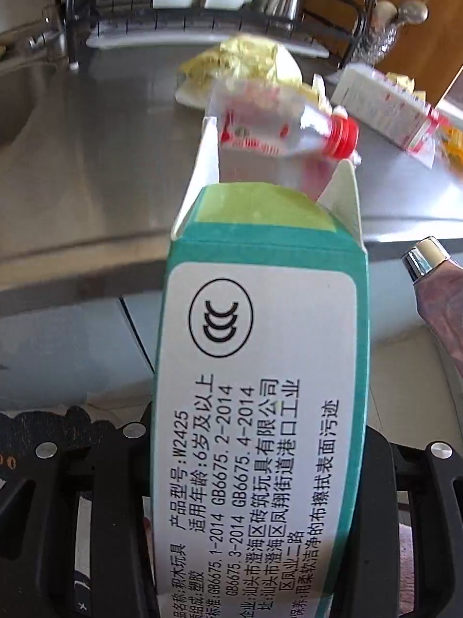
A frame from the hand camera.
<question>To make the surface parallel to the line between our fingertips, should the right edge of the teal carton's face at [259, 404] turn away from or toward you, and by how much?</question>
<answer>Turn it 4° away from me.</answer>
